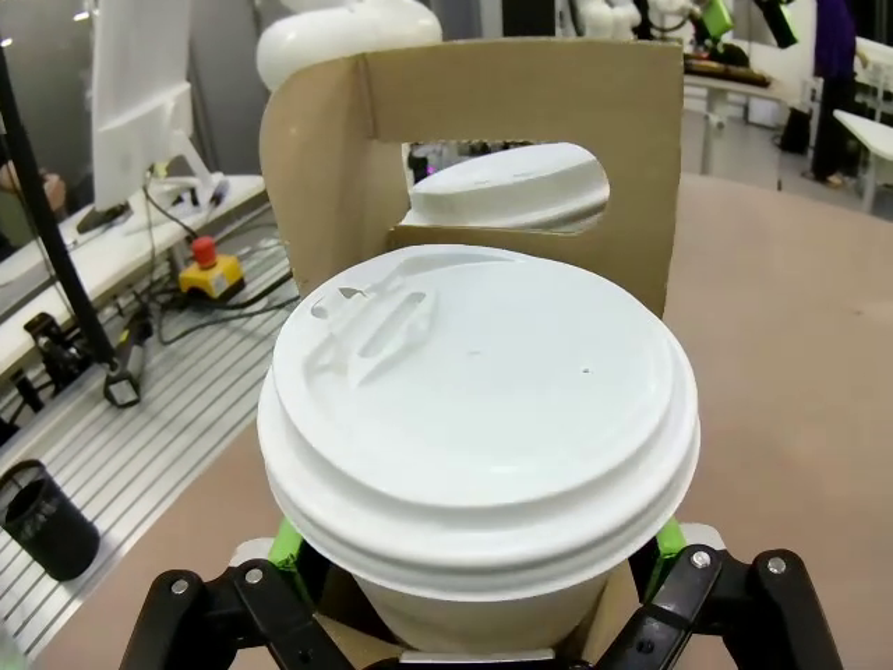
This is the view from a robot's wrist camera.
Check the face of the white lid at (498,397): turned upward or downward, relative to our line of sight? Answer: upward
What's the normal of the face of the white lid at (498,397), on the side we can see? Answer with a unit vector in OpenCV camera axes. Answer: (-0.07, -0.75, -0.65)
